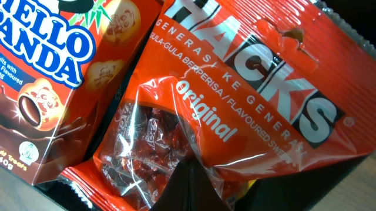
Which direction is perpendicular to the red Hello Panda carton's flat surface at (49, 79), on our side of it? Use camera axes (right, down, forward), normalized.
(-0.13, 0.20, -0.97)
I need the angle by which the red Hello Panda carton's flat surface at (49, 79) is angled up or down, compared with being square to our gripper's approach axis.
13° up
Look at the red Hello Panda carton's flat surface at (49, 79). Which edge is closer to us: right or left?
the right edge
